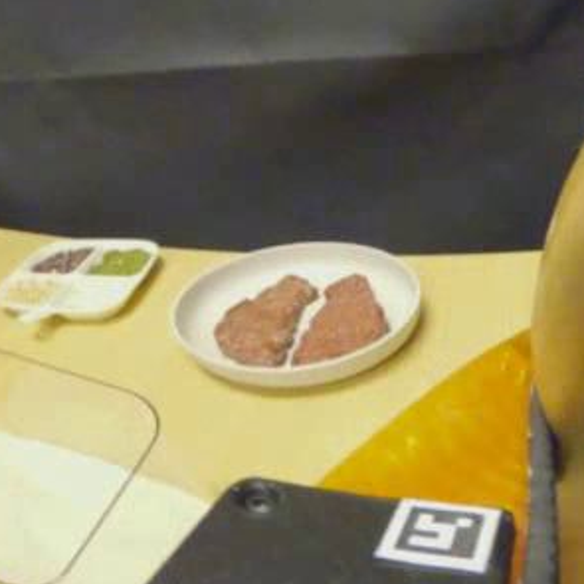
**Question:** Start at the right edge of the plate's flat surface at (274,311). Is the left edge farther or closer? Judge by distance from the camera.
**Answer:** farther

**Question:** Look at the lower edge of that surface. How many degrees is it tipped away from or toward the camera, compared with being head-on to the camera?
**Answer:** 57 degrees toward

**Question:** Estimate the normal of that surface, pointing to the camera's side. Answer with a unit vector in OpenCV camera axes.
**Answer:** x=-0.21, y=-0.84, z=-0.50

